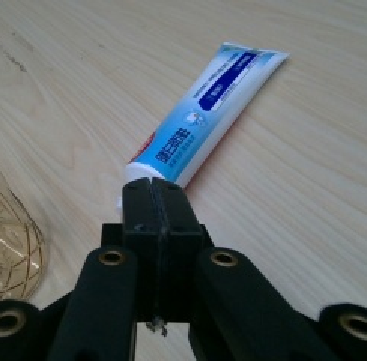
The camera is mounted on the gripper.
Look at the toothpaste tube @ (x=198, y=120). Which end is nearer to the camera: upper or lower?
Lower

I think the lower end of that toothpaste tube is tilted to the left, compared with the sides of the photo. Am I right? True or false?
True

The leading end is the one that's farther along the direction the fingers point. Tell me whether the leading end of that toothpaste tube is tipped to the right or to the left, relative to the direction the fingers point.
Right

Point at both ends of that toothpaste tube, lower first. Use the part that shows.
(x=140, y=192) and (x=265, y=36)

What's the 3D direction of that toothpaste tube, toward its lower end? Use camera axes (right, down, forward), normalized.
x=-0.46, y=0.65, z=-0.60

